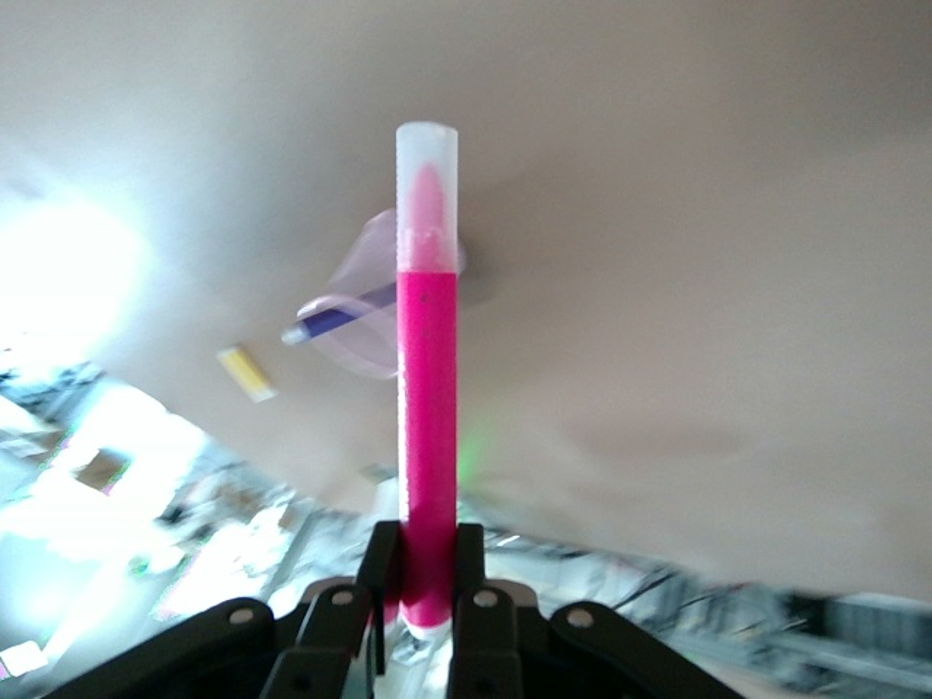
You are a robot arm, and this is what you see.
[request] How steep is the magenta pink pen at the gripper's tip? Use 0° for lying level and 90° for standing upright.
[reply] 48 degrees.
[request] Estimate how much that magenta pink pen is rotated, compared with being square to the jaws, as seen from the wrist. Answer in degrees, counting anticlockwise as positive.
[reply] -1
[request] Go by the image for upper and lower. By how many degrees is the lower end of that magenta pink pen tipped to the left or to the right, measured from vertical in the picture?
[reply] 0 degrees.
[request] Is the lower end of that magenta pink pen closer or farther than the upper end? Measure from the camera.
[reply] Farther.
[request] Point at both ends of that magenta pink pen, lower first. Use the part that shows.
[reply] (429, 635) and (426, 123)
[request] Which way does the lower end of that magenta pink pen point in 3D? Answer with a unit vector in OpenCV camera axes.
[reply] (0.00, 1.00, 0.08)
